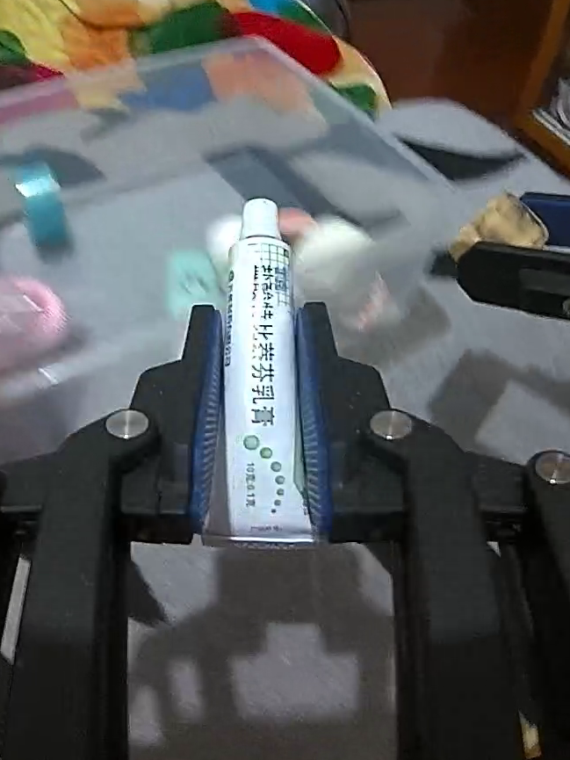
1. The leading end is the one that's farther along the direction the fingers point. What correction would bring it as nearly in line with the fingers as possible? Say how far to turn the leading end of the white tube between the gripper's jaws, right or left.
Turn it right by 1 degree.
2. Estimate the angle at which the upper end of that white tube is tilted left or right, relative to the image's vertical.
Left by 1 degree.
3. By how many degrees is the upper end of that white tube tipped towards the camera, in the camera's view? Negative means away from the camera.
-29
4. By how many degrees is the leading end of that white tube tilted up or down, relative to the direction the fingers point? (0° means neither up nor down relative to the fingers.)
Up by 29 degrees.
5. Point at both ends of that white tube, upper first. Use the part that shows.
(257, 199) and (264, 543)
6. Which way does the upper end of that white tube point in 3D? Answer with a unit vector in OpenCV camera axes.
[-0.04, -0.91, 0.42]
